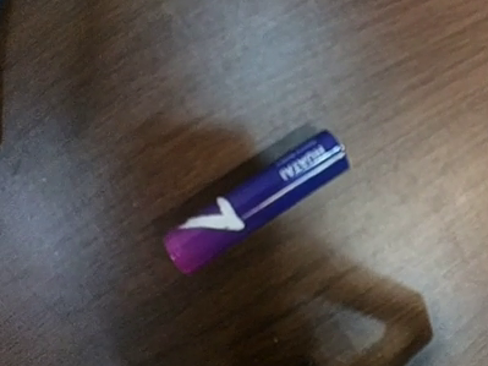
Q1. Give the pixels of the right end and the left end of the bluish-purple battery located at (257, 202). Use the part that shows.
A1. (343, 146) and (171, 259)

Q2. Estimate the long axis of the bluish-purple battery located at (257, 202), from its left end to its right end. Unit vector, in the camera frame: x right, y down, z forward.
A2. (0.84, -0.54, -0.04)

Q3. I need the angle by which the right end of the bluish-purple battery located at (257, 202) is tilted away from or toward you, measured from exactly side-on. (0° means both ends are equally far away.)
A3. toward me by 3°

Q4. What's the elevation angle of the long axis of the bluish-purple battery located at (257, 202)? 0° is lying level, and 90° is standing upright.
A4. 1°

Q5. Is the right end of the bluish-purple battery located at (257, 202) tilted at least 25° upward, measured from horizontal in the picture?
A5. yes

